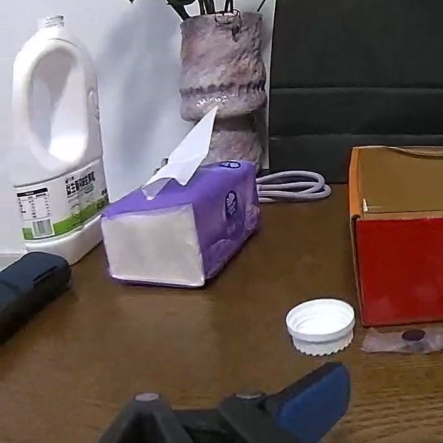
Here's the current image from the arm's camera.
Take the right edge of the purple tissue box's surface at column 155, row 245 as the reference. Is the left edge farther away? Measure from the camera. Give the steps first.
Normal (right, down, forward): x=-0.41, y=0.33, z=-0.85
Result: Yes.

